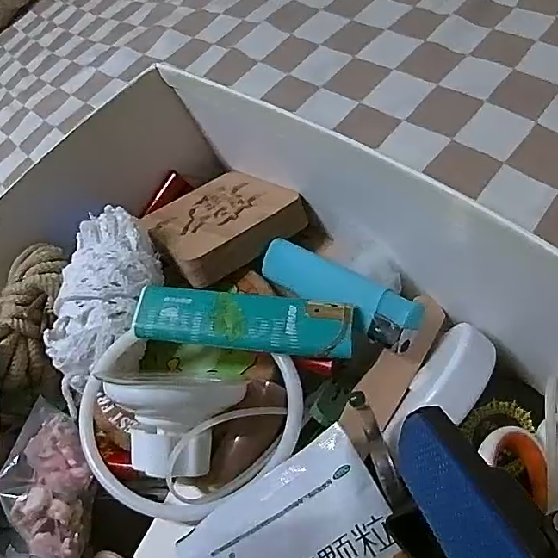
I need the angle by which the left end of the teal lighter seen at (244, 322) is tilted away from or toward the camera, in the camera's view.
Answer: Away by 11°
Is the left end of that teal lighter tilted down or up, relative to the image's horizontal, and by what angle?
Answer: Up by 6°
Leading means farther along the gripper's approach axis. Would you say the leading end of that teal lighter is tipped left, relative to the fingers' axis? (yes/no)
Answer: Yes
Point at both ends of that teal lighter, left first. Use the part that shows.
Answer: (134, 310) and (354, 333)
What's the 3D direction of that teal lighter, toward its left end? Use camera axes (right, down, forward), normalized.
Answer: (-0.99, -0.09, 0.12)
